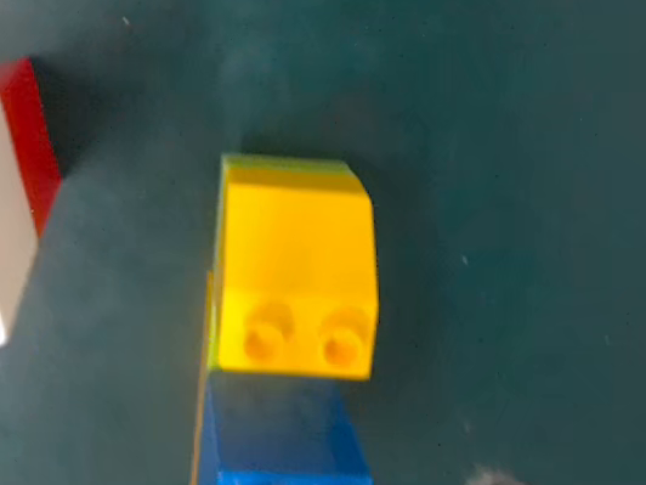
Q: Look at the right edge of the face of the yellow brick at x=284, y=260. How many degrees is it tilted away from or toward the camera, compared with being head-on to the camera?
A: away by 13 degrees
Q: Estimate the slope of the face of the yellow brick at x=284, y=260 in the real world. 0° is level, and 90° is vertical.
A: 26 degrees
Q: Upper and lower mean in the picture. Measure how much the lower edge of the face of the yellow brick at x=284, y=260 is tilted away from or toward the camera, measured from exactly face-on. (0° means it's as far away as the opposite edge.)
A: toward by 6 degrees
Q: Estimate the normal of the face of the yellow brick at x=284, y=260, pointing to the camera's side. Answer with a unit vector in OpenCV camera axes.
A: x=0.26, y=-0.12, z=-0.96
